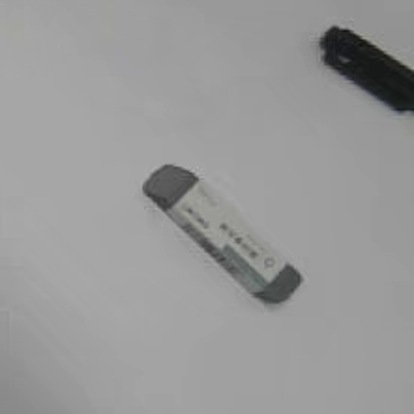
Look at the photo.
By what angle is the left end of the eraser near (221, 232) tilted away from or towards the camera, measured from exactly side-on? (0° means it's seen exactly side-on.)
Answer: towards the camera by 8 degrees
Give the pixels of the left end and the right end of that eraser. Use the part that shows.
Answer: (155, 172) and (290, 295)
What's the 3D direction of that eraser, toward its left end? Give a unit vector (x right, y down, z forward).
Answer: (-0.72, -0.69, -0.10)
